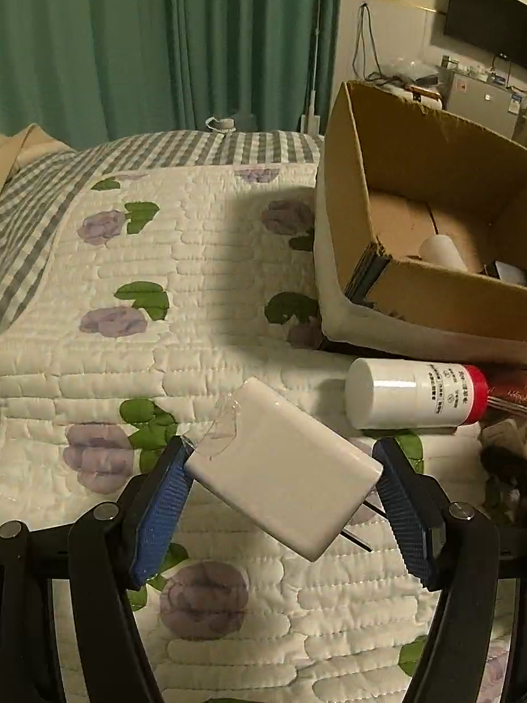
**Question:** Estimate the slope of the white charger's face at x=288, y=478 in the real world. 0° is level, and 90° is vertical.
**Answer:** 19°

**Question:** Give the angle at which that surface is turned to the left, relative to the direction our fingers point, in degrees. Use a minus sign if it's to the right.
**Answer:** 6

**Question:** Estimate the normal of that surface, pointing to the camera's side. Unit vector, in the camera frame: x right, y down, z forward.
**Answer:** x=-0.12, y=-0.27, z=-0.96

